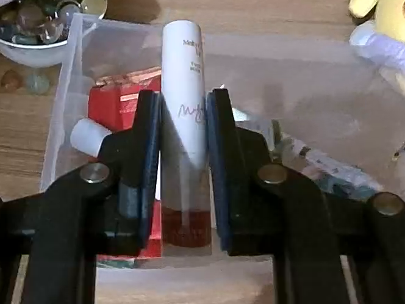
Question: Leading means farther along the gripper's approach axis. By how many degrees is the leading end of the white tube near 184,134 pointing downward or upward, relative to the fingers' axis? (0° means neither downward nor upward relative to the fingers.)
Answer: 37 degrees up.

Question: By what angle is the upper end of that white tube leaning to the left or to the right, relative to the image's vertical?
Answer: 1 degree left.

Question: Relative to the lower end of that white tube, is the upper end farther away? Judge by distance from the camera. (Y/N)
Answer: Y

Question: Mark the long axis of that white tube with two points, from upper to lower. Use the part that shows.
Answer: 181,20 and 187,248

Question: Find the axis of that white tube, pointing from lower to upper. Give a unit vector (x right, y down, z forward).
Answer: (-0.05, -0.96, 0.26)

